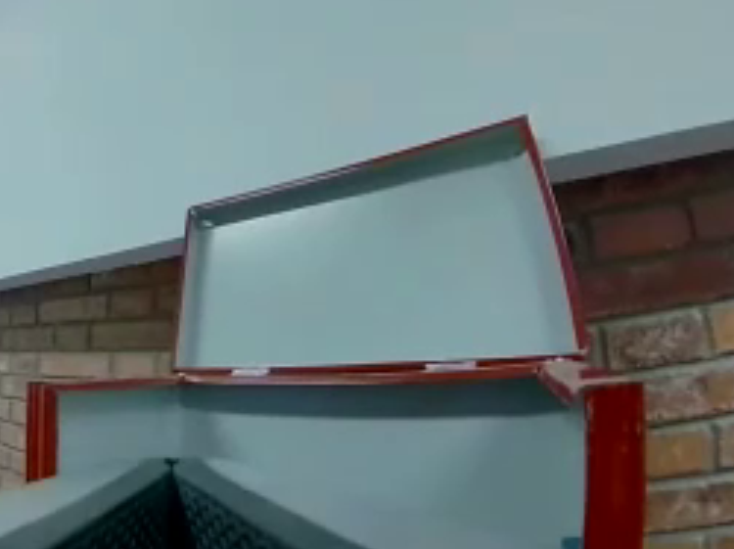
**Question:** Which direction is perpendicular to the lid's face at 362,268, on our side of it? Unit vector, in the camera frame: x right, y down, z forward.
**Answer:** x=-0.34, y=-0.27, z=-0.90

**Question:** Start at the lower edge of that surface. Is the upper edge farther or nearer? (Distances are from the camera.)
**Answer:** Farther.

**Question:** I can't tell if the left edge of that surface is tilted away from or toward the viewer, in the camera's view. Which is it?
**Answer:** Away.

